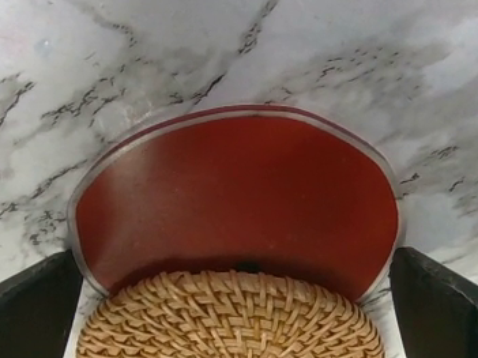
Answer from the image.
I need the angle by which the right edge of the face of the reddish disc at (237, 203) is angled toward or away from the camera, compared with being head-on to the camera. 1 degree toward
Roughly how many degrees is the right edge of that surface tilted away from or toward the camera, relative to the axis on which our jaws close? 0 degrees
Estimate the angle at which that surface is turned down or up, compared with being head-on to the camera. 37 degrees down
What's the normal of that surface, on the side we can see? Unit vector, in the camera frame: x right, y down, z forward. (-0.02, 0.57, -0.82)
